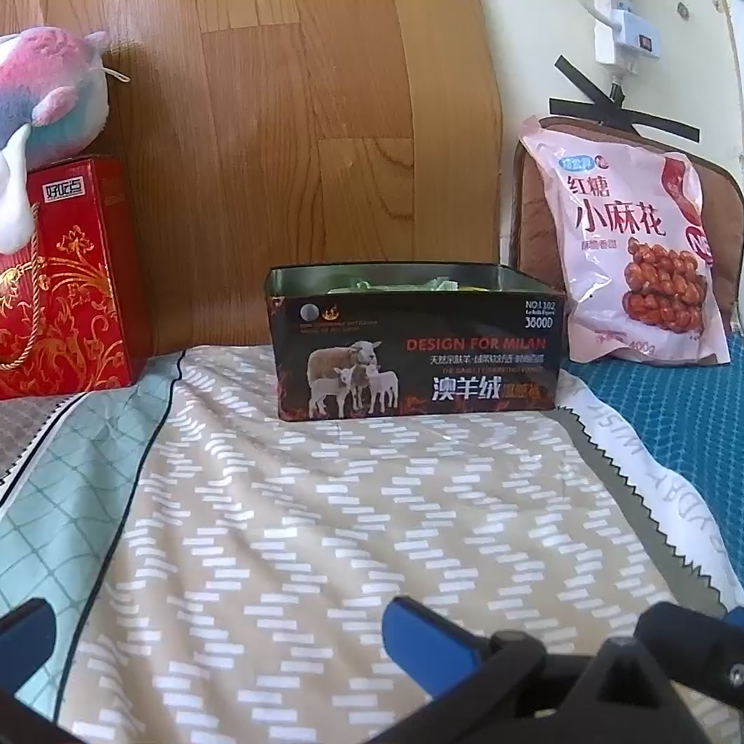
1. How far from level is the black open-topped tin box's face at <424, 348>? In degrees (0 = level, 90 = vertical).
87 degrees.
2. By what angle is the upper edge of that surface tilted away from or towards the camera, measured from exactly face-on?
19 degrees towards.
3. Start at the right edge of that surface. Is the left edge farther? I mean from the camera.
No.
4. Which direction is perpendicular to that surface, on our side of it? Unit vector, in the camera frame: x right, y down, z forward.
x=0.17, y=0.35, z=-0.92
